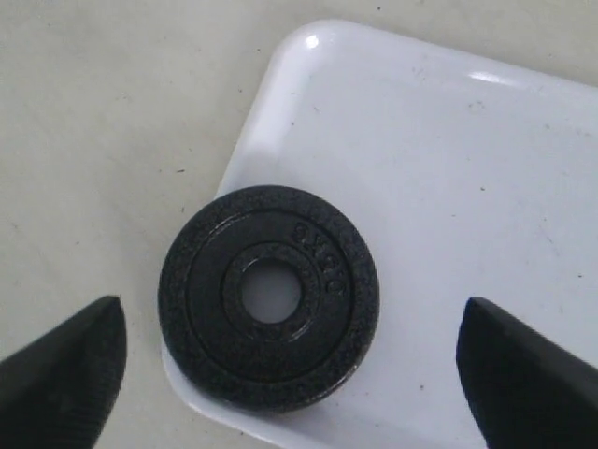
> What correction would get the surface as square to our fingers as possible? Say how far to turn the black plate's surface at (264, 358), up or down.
Turn it 35° down.
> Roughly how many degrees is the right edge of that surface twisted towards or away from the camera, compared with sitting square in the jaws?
1° away.
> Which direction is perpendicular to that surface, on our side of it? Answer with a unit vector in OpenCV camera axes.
[0.05, -0.22, -0.98]
